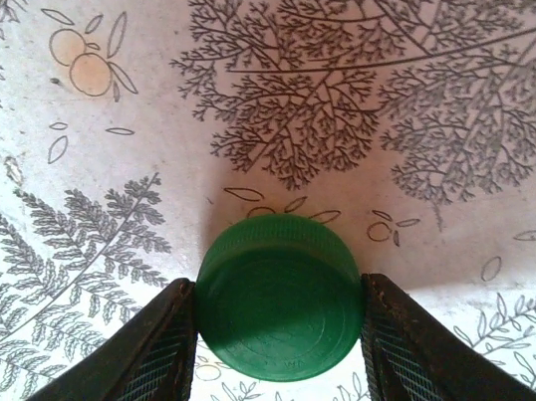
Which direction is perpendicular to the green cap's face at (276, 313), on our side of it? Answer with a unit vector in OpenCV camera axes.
x=-0.08, y=0.35, z=-0.93
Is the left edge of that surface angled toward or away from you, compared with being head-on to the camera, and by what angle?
4 degrees away
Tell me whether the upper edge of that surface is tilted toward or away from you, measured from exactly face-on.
Toward
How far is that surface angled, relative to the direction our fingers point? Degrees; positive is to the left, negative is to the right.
3
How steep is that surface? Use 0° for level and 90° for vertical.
5 degrees
